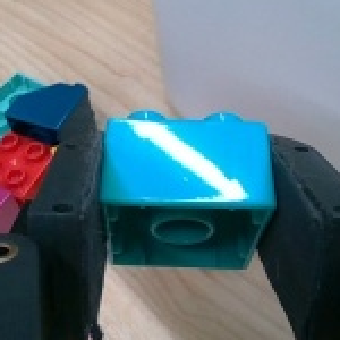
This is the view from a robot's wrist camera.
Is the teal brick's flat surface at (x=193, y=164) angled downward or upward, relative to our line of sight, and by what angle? Up by 30 degrees.
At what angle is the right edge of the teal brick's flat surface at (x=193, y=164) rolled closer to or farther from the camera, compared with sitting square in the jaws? Closer by 5 degrees.
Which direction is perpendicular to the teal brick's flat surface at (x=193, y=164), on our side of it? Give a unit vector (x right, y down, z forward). [-0.02, -0.50, -0.87]
